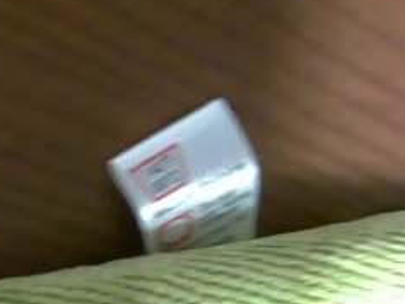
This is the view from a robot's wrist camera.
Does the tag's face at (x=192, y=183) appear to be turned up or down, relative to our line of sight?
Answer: Down.
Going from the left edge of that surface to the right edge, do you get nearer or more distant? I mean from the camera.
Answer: More distant.
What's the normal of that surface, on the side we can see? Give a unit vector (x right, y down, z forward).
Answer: x=0.62, y=0.16, z=-0.77
